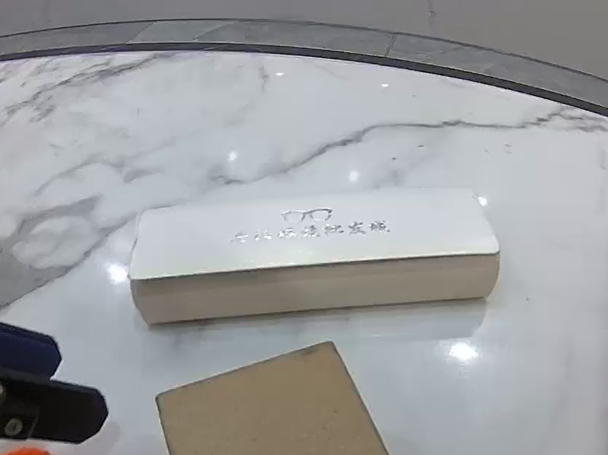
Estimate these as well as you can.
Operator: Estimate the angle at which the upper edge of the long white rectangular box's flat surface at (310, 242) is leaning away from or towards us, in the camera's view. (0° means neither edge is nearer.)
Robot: Away by 47°.
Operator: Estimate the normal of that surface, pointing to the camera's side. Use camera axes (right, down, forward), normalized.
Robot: [-0.04, -0.75, -0.66]
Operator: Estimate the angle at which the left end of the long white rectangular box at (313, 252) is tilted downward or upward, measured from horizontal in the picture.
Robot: Down by 5°.
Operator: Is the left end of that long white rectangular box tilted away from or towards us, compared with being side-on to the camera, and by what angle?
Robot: Towards by 3°.
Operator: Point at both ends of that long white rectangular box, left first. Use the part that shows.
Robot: (129, 273) and (498, 240)
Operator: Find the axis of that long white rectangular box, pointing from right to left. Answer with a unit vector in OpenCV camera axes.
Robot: [-1.00, 0.09, -0.04]
